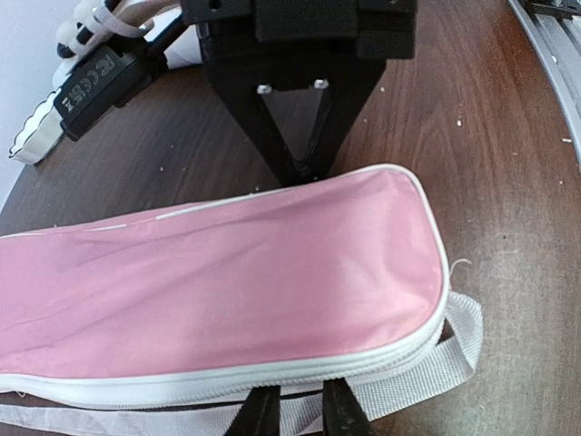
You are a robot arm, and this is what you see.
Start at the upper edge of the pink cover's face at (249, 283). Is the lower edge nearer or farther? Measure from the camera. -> nearer
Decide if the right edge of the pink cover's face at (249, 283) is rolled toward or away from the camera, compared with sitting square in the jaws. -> toward
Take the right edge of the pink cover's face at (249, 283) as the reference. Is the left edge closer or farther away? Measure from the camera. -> farther away
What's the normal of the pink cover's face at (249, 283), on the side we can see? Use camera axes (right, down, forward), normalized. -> (-0.38, -0.63, -0.68)
